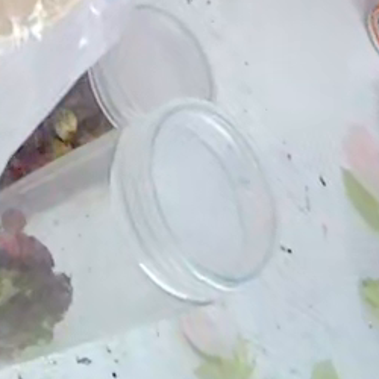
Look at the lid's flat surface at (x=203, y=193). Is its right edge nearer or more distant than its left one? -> More distant.
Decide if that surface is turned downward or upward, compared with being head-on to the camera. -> Upward.
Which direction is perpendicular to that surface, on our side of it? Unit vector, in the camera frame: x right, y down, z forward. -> (0.60, -0.27, -0.75)
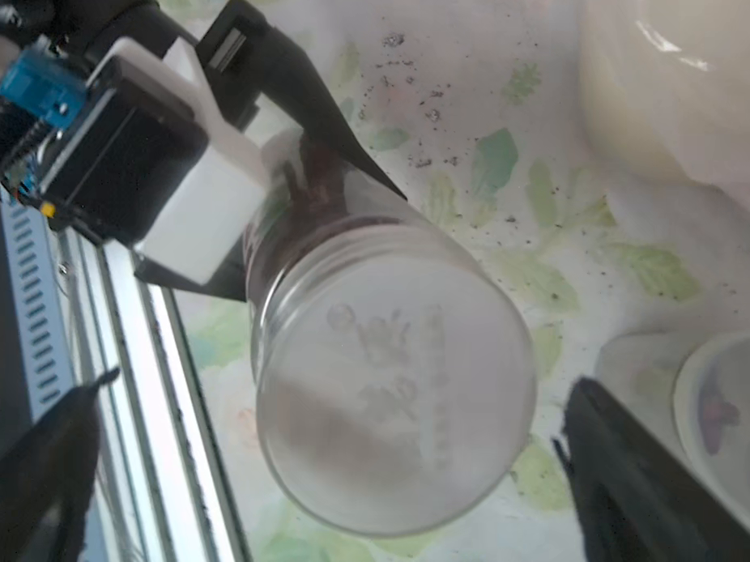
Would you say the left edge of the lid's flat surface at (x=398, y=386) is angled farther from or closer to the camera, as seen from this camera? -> Closer to the camera.
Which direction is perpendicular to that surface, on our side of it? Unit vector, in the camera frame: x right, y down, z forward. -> (0.20, 0.42, -0.88)
